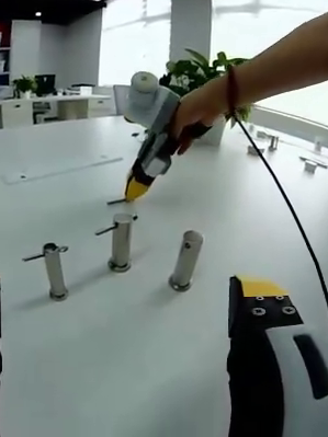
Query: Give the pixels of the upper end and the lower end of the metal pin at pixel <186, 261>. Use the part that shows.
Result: <195, 231> and <177, 290>
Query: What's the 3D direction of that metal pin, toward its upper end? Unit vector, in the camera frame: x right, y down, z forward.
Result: (0.13, -0.84, -0.52)
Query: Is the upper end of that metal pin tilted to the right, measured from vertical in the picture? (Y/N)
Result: Y
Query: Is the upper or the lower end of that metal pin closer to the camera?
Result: Upper.
